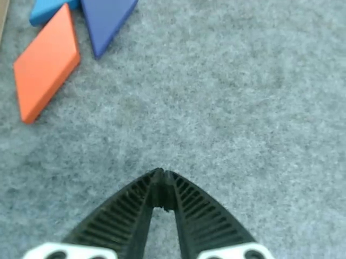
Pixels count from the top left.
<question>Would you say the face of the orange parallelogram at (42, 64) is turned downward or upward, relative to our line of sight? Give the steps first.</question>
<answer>Normal (right, down, forward): (0.05, -0.20, -0.98)
Result: Upward</answer>
